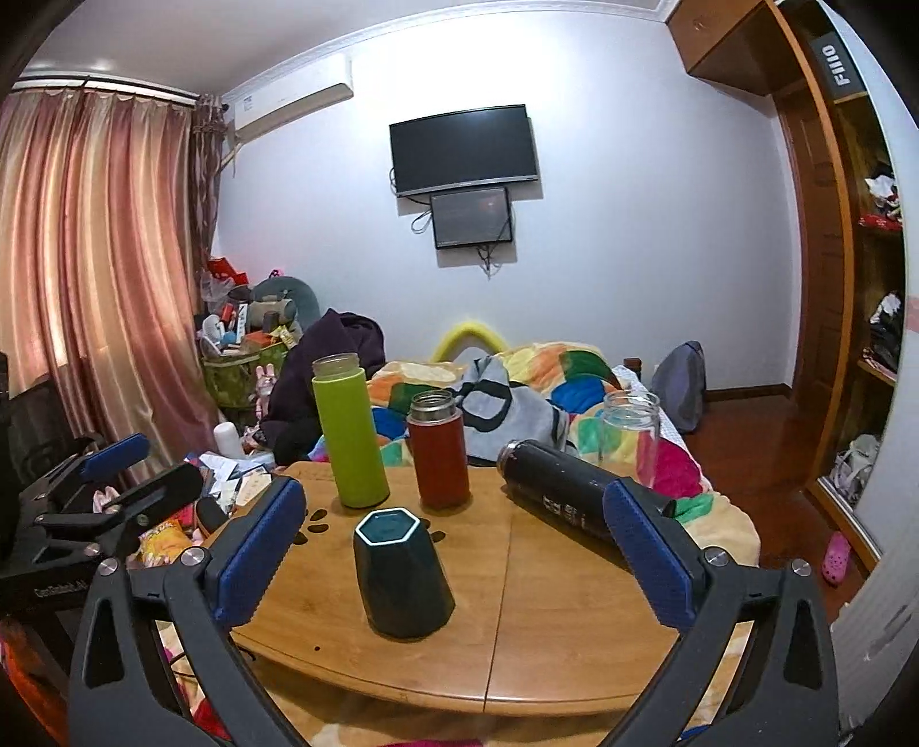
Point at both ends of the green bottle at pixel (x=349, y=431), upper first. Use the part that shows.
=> (x=332, y=355) and (x=370, y=506)
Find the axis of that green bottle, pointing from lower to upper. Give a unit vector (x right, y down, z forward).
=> x=-0.14, y=-0.96, z=-0.24
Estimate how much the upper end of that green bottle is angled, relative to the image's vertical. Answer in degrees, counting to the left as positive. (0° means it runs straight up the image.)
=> 14
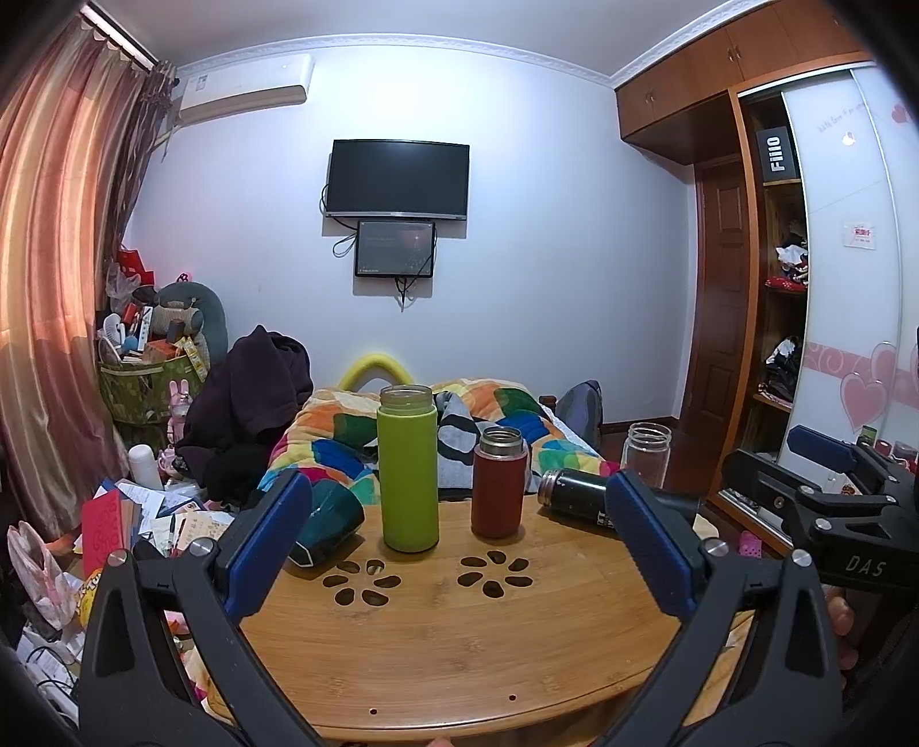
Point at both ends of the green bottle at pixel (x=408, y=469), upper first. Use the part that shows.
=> (x=409, y=385) and (x=409, y=552)
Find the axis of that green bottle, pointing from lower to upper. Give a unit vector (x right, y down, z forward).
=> x=0.05, y=-0.99, z=-0.14
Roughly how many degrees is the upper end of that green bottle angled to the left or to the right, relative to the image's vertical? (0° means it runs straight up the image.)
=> 0 degrees.
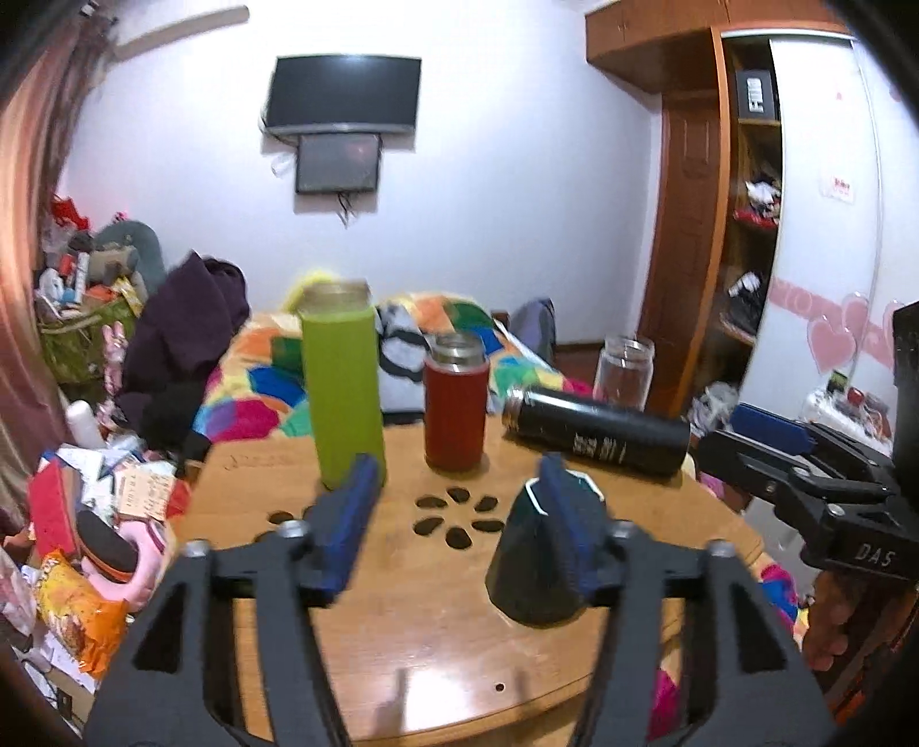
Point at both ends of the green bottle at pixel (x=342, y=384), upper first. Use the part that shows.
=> (x=340, y=281) and (x=351, y=487)
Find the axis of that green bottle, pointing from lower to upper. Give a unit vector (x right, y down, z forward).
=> x=0.08, y=-0.93, z=-0.36
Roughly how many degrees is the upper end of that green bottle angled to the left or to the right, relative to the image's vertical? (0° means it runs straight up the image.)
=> To the left by 3 degrees.
